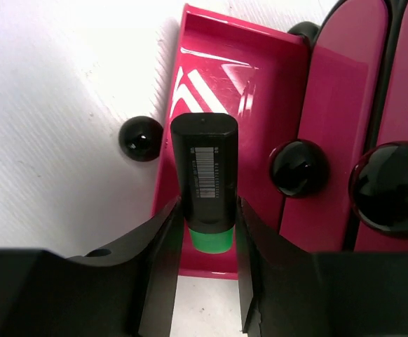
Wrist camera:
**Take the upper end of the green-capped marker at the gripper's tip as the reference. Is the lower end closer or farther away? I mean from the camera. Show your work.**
Ends: lower <211, 253>; upper <204, 112>
Axis, upper to lower (right, down, forward): x=0.04, y=0.73, z=0.69
Result: Farther away

